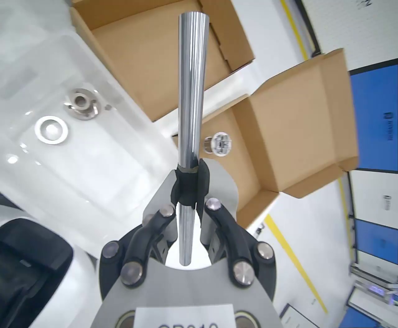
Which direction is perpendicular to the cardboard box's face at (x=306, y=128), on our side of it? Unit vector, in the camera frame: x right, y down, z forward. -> [0.10, 0.40, -0.91]
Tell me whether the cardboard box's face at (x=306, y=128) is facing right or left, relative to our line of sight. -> Right.
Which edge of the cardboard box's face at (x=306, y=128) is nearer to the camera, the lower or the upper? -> Upper.
